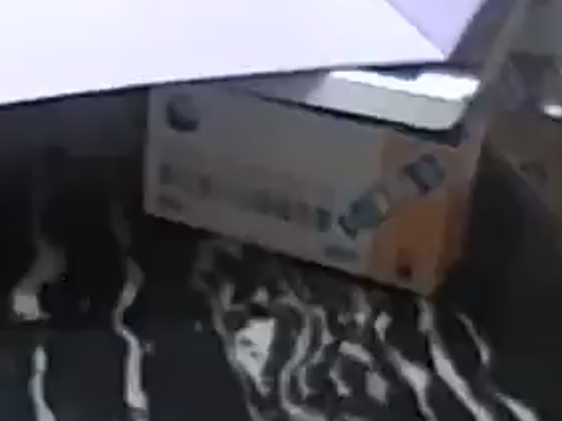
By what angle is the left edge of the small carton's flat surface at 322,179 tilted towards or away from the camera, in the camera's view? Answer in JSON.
{"direction": "away", "degrees": 22}
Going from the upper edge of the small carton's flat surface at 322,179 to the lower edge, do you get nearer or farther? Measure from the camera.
Farther
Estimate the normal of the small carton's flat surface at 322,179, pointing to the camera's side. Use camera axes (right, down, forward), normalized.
(-0.38, 0.40, -0.84)
